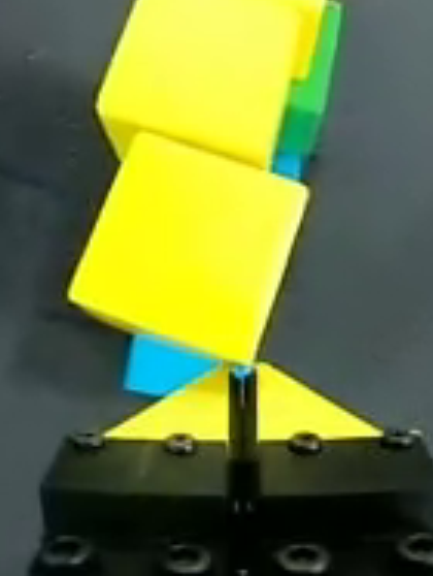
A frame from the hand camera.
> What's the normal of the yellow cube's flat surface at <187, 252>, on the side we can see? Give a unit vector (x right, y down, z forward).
[0.00, -0.16, -0.99]
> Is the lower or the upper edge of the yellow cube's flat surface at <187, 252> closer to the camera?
Lower.
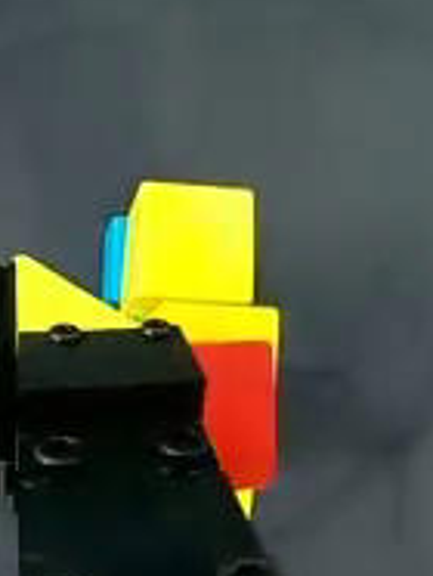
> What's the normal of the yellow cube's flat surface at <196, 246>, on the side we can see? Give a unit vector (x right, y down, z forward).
[0.23, -0.22, -0.95]
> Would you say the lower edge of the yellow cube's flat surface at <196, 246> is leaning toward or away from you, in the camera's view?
Toward.
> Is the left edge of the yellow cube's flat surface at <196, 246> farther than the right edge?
No.
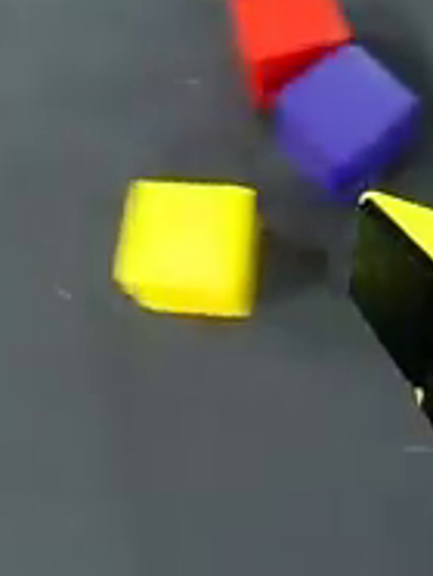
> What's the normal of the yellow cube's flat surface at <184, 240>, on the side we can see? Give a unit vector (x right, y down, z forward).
[-0.10, -0.25, -0.96]
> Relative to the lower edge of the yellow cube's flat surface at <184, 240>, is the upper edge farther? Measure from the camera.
Yes.
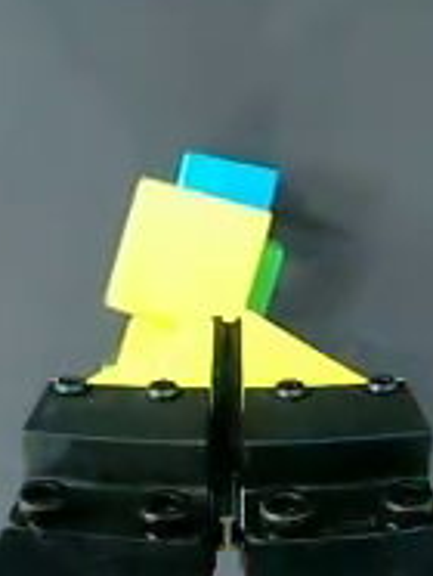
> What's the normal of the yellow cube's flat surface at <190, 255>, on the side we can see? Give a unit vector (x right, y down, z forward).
[-0.13, 0.10, -0.99]
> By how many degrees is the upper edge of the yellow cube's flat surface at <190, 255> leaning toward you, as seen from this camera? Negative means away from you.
3
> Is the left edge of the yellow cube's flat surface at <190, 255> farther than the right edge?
Yes.
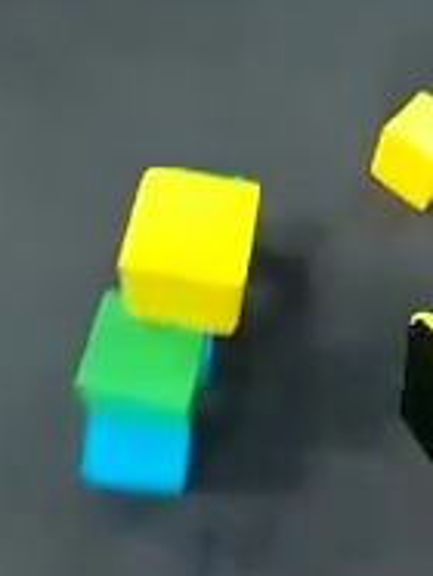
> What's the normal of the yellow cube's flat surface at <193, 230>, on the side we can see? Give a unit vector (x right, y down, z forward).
[0.04, -0.42, -0.91]
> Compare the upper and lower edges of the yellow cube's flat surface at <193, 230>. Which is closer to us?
Lower.
